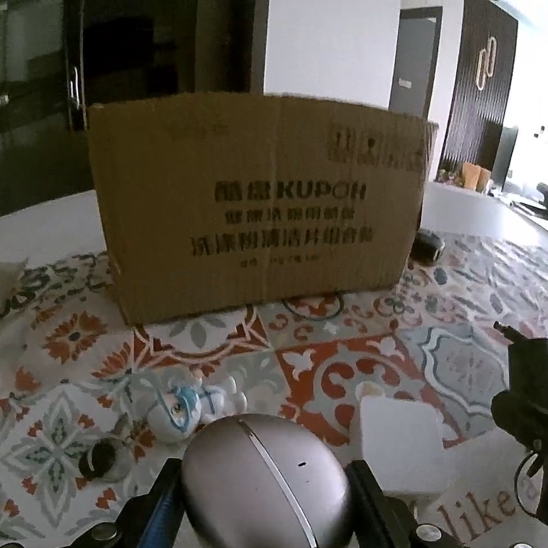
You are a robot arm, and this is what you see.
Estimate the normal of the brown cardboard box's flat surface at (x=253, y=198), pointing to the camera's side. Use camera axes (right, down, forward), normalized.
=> x=0.33, y=0.50, z=-0.80
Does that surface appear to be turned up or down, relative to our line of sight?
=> down
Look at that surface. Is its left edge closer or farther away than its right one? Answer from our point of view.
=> closer
